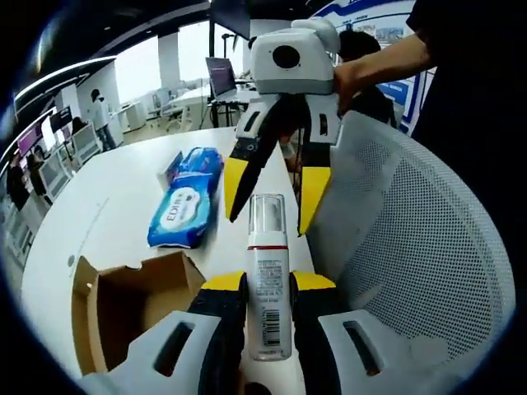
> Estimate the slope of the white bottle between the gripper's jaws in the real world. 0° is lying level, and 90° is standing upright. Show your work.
Ends: upper (x=266, y=194); lower (x=272, y=360)
Axis, lower to upper (right, down, forward): x=-0.02, y=-0.84, z=0.54
Up: x=-0.02, y=-0.74, z=-0.67
Result: 15 deg.
